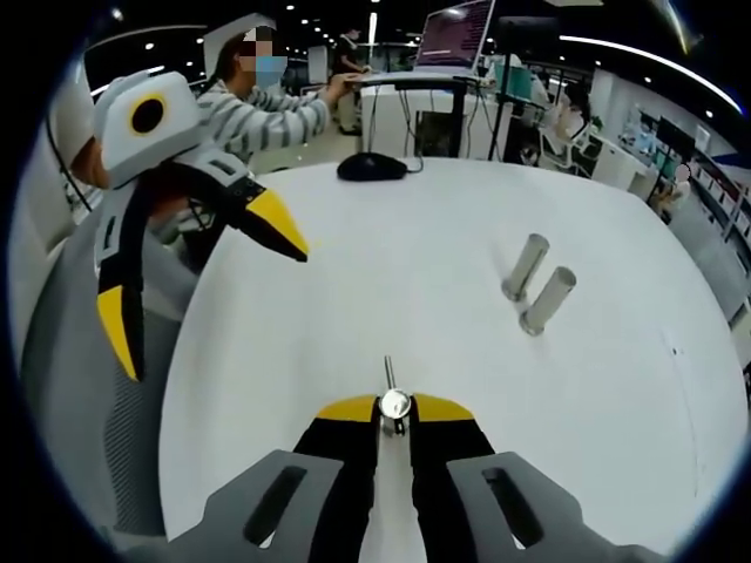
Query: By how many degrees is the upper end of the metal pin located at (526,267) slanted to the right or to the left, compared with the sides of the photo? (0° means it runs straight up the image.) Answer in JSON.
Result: {"direction": "right", "degrees": 28}
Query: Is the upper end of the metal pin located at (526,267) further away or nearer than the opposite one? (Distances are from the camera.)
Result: nearer
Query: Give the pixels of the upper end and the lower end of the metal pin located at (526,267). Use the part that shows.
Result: (542,236) and (508,298)
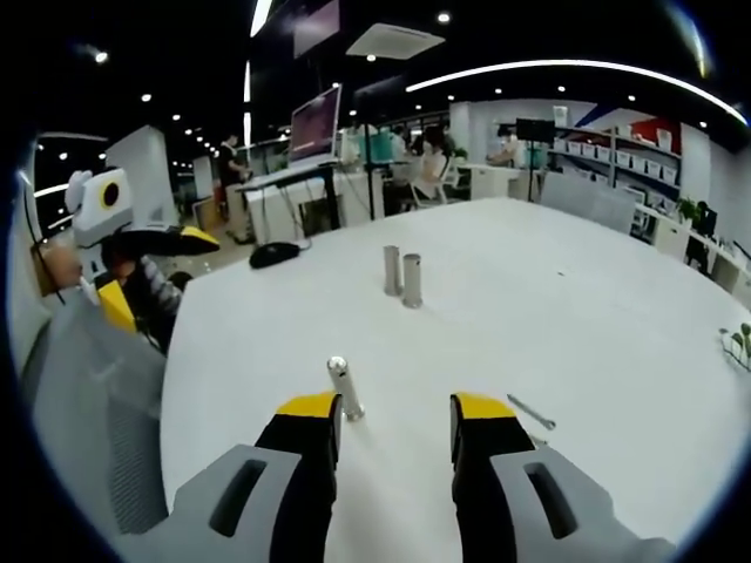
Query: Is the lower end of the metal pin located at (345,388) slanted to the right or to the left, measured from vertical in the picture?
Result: right
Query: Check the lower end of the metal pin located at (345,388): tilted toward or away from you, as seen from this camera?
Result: away
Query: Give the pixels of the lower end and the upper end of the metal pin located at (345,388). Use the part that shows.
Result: (357,419) and (334,356)
